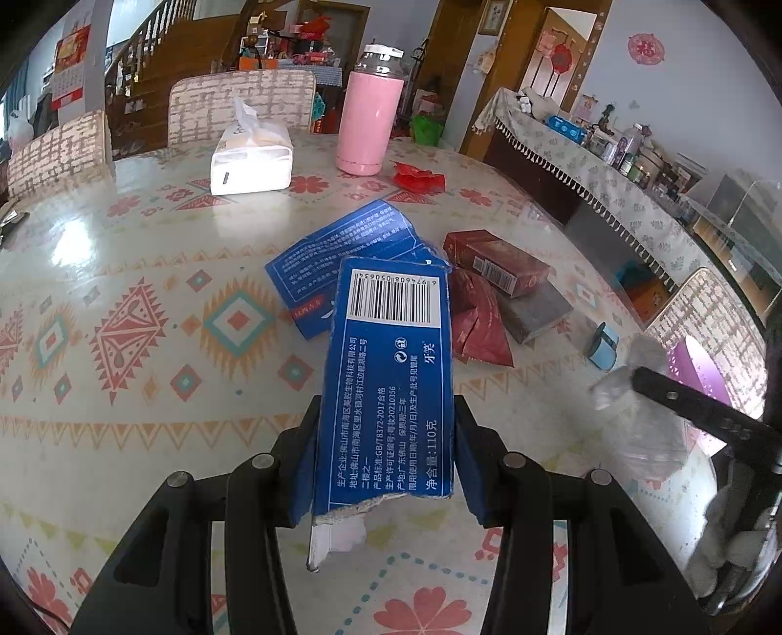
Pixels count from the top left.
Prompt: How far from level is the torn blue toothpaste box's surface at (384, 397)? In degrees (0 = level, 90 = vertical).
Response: 14°.

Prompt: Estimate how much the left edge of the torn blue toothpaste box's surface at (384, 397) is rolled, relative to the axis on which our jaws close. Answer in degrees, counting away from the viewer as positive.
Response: -4

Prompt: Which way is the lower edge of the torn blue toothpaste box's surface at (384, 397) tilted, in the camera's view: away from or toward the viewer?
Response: Toward the viewer.

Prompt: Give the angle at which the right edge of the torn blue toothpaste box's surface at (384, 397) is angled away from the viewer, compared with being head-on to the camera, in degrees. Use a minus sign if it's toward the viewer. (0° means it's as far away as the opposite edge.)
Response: 4

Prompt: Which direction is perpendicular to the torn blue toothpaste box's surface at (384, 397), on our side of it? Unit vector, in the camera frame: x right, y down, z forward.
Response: x=0.09, y=-0.51, z=-0.86

